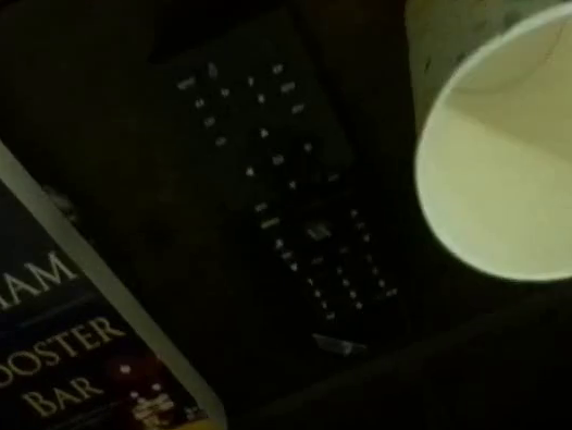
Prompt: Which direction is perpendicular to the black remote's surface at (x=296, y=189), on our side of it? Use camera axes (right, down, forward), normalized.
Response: x=0.08, y=0.58, z=-0.81

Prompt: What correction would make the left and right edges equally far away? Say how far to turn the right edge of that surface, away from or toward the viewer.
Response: turn it toward the viewer by 6°

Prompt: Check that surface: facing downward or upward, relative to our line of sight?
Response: downward

